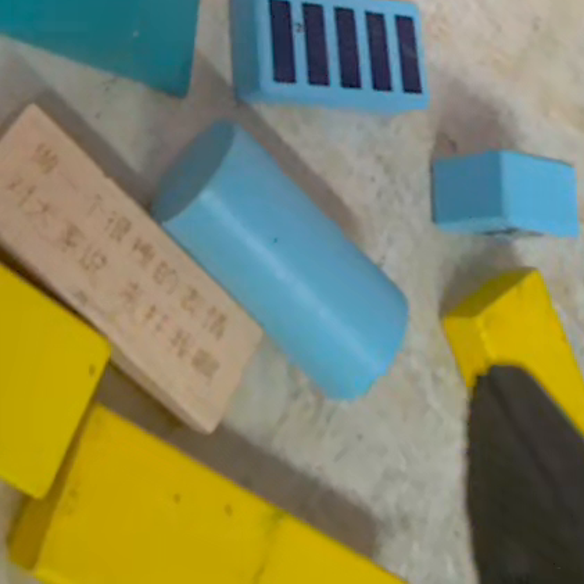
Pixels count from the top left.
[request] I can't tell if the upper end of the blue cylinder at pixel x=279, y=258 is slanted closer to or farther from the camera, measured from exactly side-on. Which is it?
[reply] closer to the camera
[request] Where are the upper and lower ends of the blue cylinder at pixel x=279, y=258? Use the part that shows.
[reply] x=183, y=151 and x=384, y=374
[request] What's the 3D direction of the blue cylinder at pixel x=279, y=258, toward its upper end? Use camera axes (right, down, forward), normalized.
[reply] x=-0.64, y=-0.62, z=-0.45
